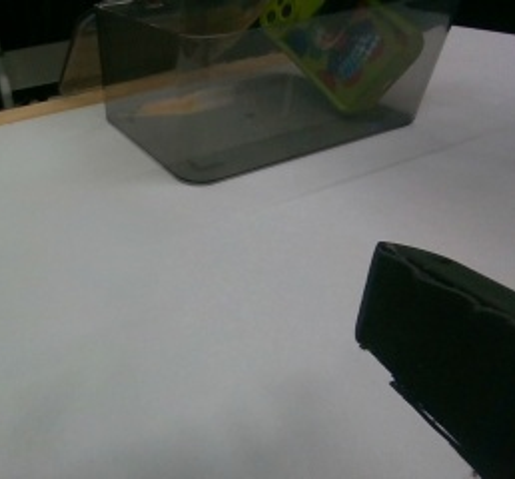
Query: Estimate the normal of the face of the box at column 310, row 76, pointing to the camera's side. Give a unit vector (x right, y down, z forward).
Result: x=0.61, y=0.53, z=-0.59
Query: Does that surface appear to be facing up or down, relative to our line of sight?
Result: Down.
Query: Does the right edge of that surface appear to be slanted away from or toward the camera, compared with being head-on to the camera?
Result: Away.
